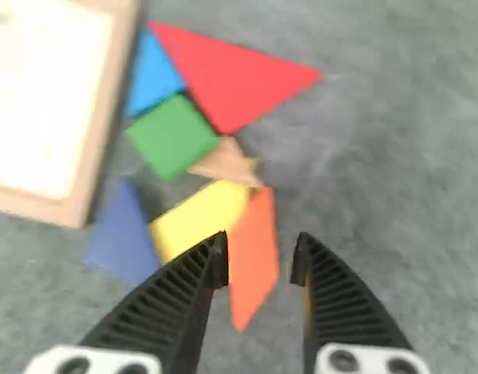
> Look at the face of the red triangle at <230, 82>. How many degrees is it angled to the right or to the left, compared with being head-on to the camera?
To the right by 6°
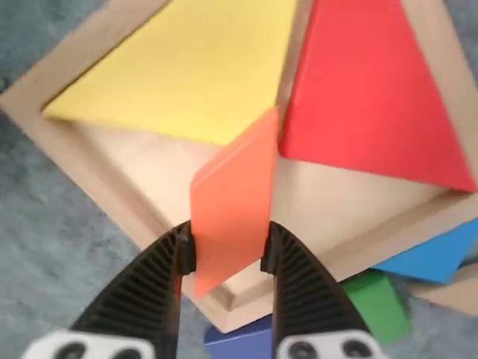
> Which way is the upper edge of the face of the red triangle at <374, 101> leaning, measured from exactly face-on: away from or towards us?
Towards us
